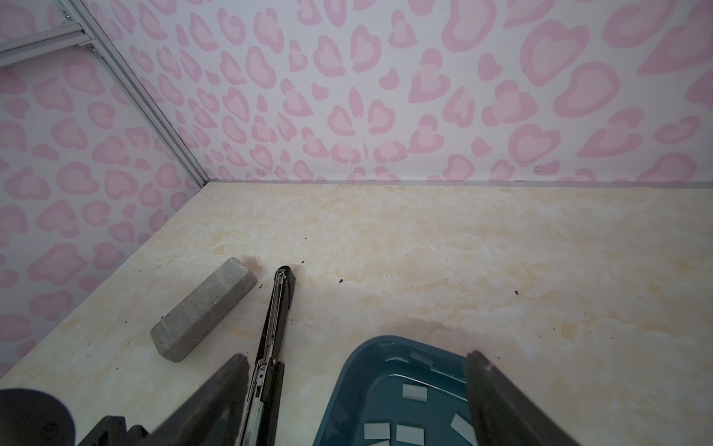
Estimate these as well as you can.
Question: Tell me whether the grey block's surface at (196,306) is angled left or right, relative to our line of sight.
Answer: left

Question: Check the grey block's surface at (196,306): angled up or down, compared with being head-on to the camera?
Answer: up

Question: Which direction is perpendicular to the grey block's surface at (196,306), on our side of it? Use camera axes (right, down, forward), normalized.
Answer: (-0.23, -0.70, -0.68)

